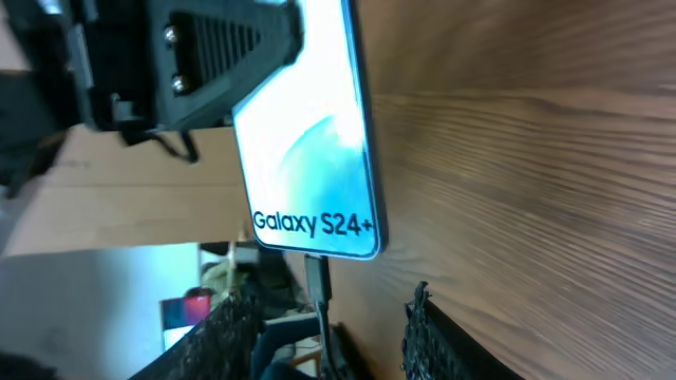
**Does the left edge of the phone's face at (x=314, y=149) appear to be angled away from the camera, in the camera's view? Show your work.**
Normal (right, down, forward): (-0.61, 0.23, -0.76)
Result: Yes

